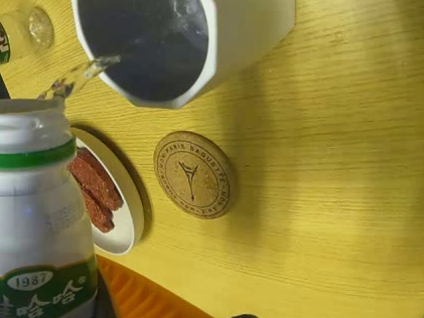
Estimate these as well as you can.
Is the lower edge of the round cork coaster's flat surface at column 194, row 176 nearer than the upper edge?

no

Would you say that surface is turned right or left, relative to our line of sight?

left

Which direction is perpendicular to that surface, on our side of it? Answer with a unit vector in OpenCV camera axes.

[-0.54, 0.45, -0.71]

